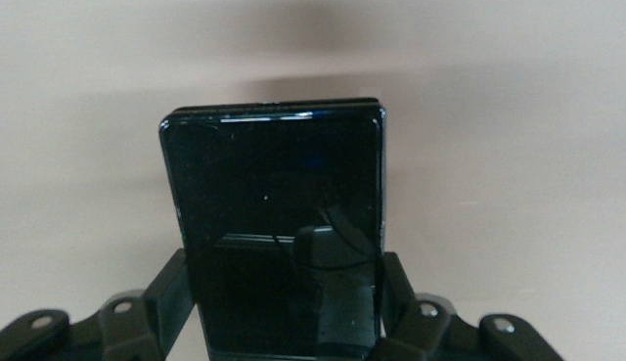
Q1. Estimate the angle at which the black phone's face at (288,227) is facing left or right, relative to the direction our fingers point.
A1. Left by 3°.

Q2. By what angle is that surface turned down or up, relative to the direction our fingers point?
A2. Down by 12°.

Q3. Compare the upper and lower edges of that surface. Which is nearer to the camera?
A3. The upper edge.

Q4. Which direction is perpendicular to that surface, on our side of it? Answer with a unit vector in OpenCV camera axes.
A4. [-0.04, 0.45, -0.89]

